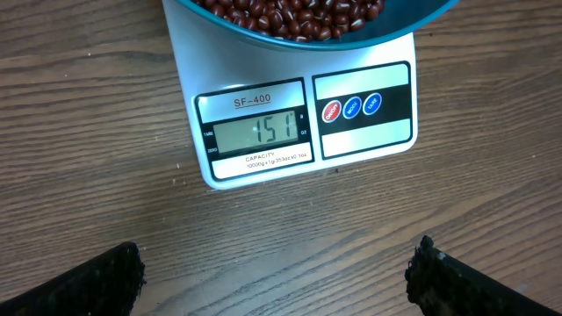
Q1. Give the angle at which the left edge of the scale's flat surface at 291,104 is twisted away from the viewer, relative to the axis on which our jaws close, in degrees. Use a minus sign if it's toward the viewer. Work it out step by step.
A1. Normal (right, down, forward): (0.17, 0.21, -0.96)
Line between the fingertips: (1.00, 0.01, -0.01)
Result: -10

